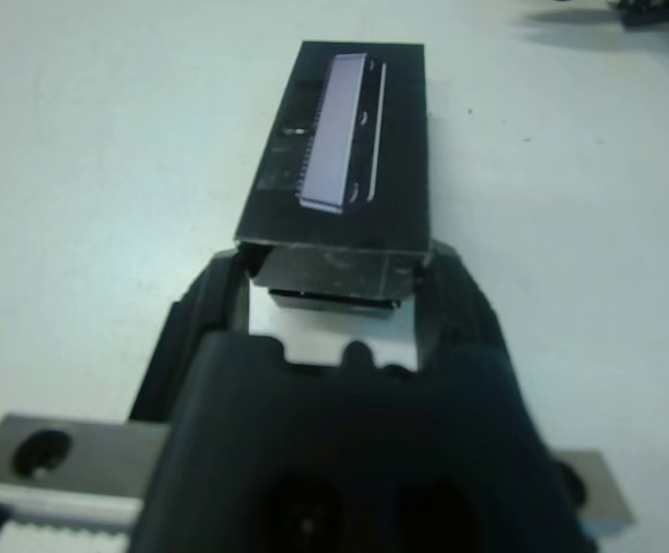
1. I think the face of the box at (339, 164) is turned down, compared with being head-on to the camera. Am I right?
No
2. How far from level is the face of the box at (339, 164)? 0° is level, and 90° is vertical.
10 deg
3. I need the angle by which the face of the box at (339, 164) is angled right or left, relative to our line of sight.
3 deg left
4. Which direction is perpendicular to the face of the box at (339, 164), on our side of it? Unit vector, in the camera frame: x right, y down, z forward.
x=-0.05, y=-0.49, z=-0.87
